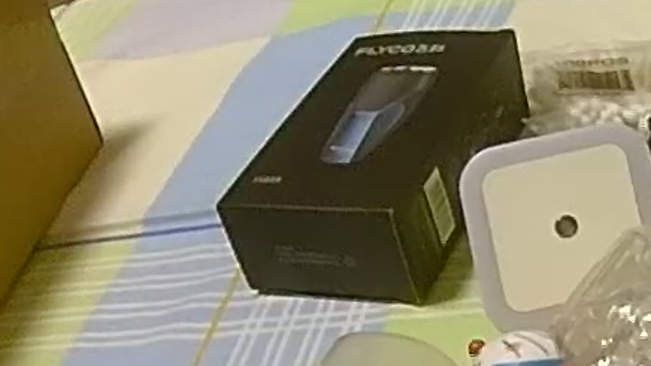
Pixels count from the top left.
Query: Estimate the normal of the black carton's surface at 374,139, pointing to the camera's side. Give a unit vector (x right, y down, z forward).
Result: [-0.29, -0.79, -0.53]
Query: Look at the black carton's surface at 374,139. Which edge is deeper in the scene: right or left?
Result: left
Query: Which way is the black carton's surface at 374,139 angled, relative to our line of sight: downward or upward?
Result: up
